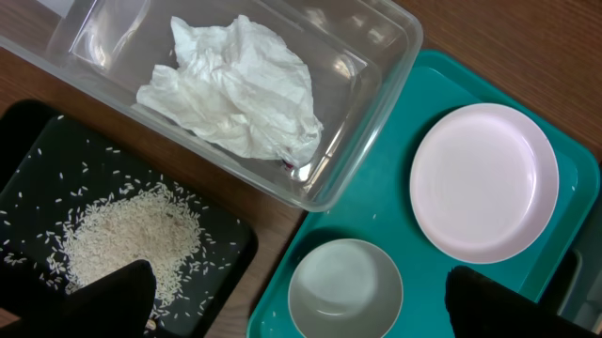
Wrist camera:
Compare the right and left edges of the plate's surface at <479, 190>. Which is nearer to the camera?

Left

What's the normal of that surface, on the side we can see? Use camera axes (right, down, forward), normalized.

(0.11, 0.04, -0.99)

